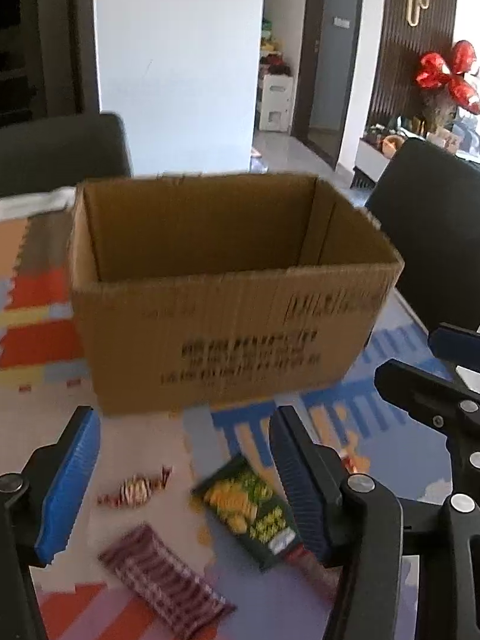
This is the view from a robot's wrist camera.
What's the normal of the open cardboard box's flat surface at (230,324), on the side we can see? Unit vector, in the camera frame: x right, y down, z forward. [0.25, 0.73, -0.64]
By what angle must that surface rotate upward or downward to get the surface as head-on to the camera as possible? turn it up by 49°
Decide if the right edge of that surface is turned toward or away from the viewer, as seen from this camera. away
